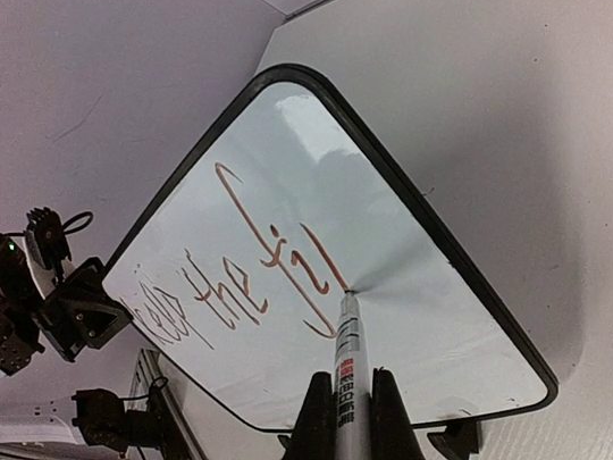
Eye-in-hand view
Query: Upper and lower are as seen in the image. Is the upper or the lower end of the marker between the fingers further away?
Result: upper
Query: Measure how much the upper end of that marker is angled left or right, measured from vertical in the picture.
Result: left by 2°
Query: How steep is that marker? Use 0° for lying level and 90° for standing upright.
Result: 35°
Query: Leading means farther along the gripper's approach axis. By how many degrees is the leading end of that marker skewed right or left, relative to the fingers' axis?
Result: left by 1°
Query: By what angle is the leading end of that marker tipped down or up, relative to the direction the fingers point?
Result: down by 23°
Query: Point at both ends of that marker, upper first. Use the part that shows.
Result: (350,291) and (355,459)
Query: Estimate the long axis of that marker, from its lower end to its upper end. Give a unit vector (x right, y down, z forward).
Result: [0.10, -0.17, 0.98]
